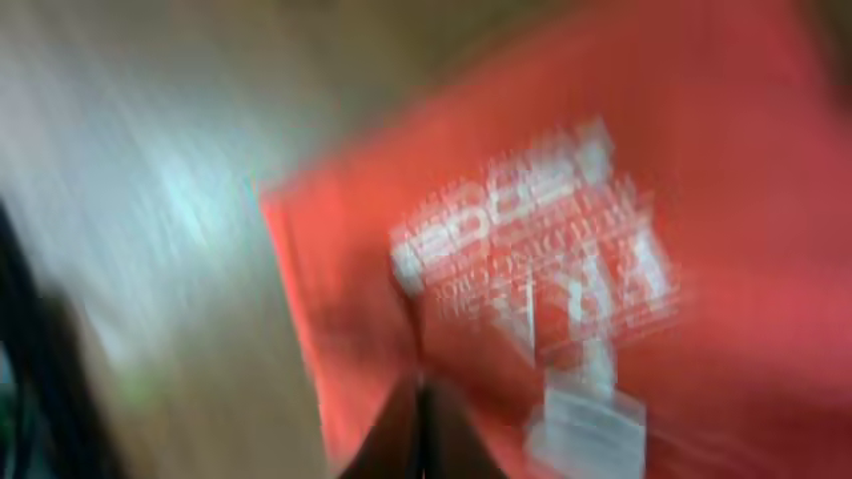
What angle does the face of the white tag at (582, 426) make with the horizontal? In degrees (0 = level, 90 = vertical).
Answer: 9 deg
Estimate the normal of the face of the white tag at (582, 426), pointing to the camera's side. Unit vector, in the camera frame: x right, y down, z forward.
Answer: x=-0.33, y=-0.16, z=-0.93
